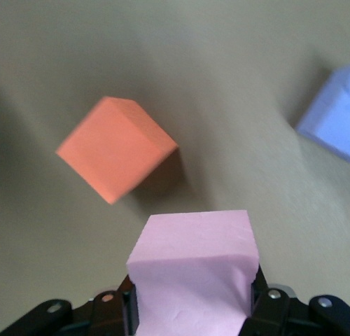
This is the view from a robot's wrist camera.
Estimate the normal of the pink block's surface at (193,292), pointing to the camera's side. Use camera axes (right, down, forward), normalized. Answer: (-0.14, 0.19, -0.97)
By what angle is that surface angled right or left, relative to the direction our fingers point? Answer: 0 deg
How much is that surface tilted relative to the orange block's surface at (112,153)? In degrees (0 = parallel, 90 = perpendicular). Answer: 3 deg
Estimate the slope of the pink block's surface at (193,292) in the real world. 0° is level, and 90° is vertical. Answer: 4 deg
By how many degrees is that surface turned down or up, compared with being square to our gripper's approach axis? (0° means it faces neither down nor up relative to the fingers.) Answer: down by 4 deg
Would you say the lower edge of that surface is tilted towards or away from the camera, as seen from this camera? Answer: away
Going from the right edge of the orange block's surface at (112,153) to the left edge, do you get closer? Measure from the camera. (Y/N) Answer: N
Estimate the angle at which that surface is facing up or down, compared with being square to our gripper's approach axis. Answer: down by 3 deg
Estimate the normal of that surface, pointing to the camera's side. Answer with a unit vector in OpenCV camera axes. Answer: (-0.20, 0.17, -0.97)
